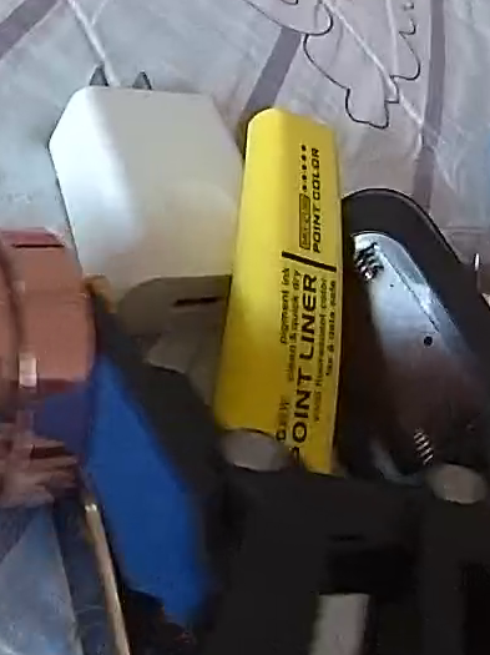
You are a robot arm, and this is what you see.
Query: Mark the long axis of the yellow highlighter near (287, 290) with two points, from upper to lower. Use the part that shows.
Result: (291, 106) and (265, 471)
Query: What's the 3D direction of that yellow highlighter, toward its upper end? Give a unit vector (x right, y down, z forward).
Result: (0.07, -0.96, 0.27)
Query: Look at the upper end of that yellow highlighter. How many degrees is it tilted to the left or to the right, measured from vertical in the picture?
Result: right by 4 deg
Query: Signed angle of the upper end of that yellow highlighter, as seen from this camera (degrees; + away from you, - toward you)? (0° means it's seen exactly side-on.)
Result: 20
